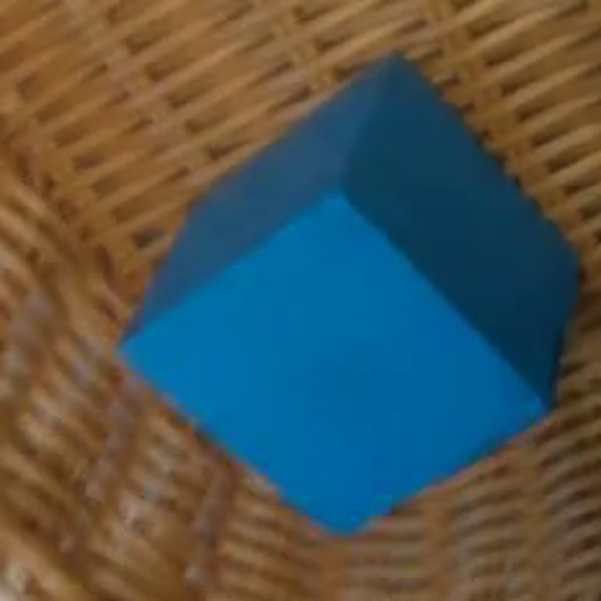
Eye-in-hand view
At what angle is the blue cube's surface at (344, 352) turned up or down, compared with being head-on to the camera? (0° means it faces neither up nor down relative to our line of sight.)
Down by 35°.

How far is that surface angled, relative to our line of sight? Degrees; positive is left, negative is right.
16

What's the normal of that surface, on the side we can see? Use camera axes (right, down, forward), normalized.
x=-0.25, y=0.53, z=-0.81

